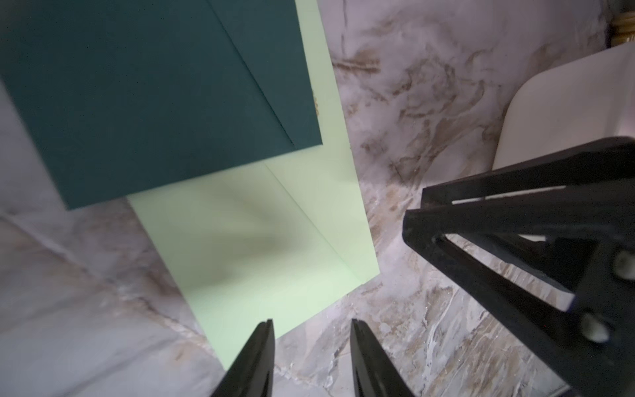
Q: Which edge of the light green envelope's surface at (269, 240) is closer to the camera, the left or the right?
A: left
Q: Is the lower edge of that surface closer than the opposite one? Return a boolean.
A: false
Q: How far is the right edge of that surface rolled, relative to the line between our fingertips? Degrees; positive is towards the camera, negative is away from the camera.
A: -23
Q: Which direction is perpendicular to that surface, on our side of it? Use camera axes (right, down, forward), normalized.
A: x=0.41, y=0.15, z=-0.90
